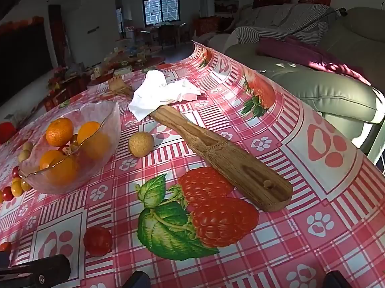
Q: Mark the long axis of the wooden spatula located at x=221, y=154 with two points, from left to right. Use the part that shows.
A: x=154, y=107 and x=286, y=205
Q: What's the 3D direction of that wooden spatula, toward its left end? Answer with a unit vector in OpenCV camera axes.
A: x=-0.52, y=-0.42, z=0.75
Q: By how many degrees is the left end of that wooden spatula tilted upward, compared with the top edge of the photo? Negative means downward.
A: 37
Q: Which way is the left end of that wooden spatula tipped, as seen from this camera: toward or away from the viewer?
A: Away.
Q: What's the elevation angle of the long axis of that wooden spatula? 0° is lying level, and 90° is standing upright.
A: 1 degree.
